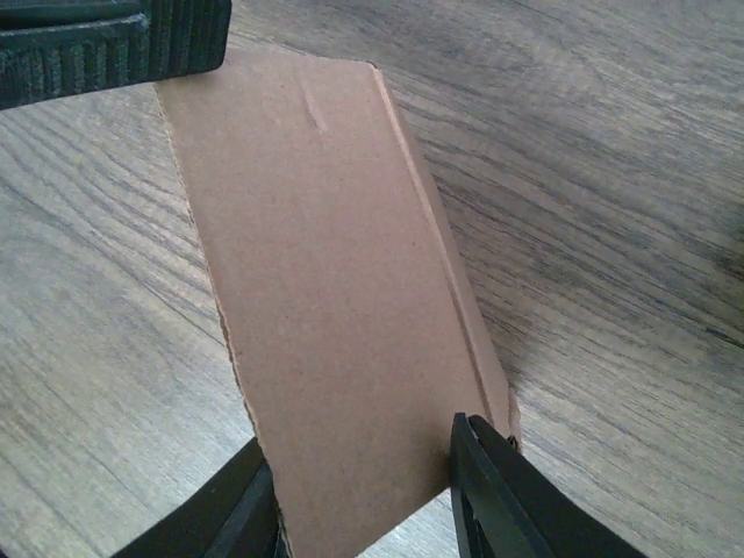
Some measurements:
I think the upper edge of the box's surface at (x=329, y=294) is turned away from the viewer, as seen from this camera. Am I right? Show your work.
Normal (right, down, forward): [0.52, -0.32, -0.80]
Result: yes
